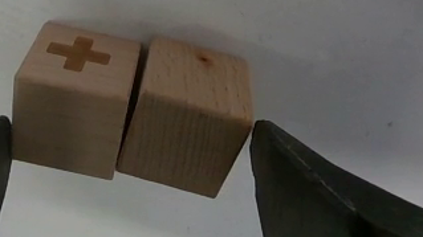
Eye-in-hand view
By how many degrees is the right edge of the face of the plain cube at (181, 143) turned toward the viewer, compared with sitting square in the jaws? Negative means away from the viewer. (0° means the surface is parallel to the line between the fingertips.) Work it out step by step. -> Normal (right, down, forward): x=-0.02, y=0.59, z=-0.81
Line between the fingertips: x=0.99, y=0.00, z=0.11
Result: 6
